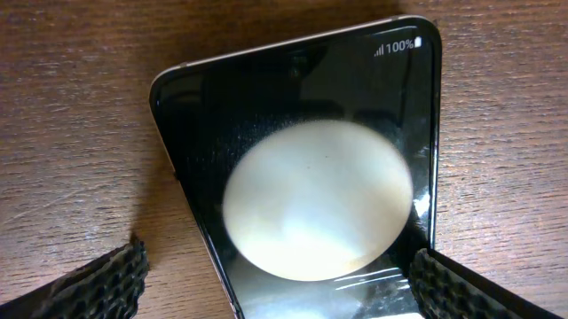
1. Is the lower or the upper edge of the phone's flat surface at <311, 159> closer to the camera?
the upper edge
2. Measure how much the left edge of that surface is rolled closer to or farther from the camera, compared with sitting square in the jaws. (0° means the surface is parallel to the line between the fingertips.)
3° closer to the camera
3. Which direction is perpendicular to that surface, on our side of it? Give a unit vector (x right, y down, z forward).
x=0.05, y=0.37, z=-0.93
